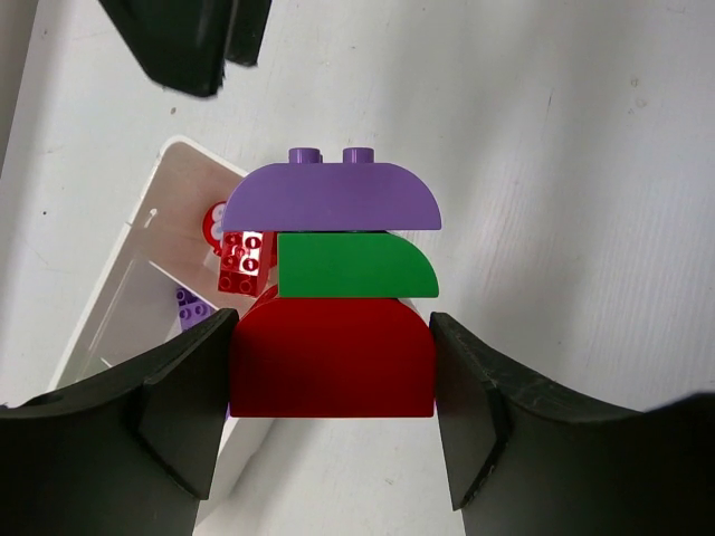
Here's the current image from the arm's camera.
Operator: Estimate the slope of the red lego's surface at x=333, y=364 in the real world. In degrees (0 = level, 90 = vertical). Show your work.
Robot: Normal (right, down, forward): [0.03, 0.14, -0.99]
Up: [-0.30, -0.06, -0.95]
Result: 22°
